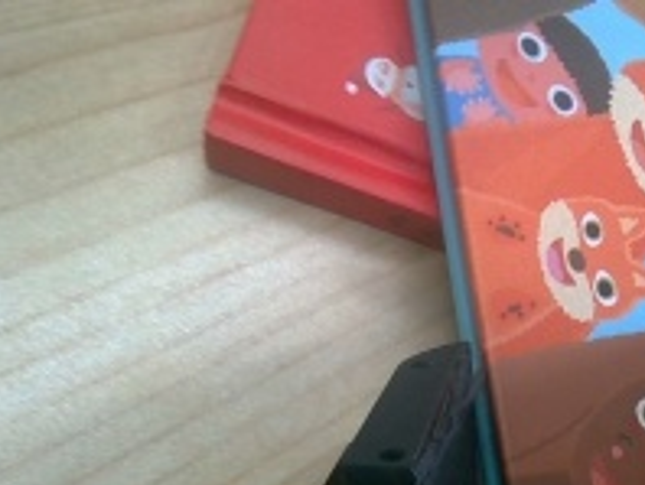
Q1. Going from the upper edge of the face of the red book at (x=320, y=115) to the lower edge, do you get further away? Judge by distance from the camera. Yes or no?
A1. No.

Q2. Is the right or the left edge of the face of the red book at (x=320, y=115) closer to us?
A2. The left edge.

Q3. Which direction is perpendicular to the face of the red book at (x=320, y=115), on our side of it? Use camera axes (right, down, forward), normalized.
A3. x=0.12, y=-0.35, z=-0.93

